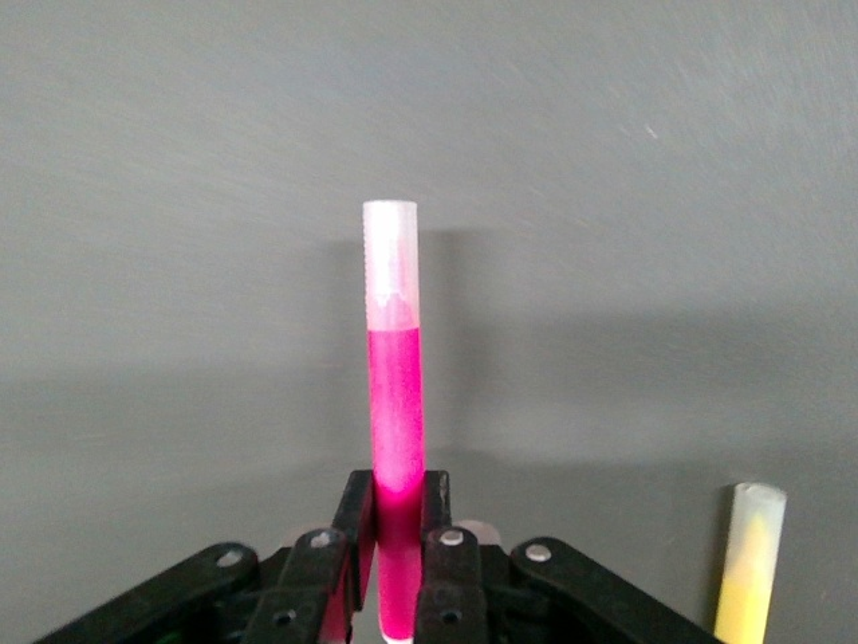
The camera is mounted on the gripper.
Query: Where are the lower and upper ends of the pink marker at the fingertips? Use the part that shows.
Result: <400, 642> and <392, 201>
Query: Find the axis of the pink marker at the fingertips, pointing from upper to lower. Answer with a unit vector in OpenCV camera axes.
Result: x=0.01, y=1.00, z=0.09
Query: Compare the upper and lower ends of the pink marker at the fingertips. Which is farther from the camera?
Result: Lower
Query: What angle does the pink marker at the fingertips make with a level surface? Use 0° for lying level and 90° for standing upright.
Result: 4°
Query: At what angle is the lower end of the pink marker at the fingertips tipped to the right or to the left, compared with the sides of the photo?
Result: 1° right
